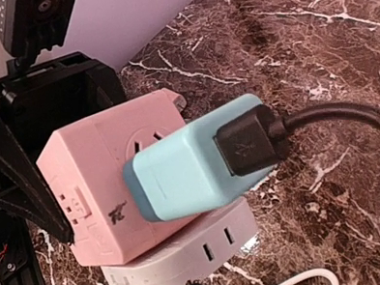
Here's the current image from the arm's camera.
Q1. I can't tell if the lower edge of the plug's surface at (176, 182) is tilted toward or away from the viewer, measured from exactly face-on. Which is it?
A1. Away.

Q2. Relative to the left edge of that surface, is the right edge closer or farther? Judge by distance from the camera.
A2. Closer.

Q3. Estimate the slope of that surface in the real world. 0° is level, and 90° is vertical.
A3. 57 deg.

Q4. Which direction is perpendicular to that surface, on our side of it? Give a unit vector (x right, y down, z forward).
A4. (-0.62, 0.36, -0.70)

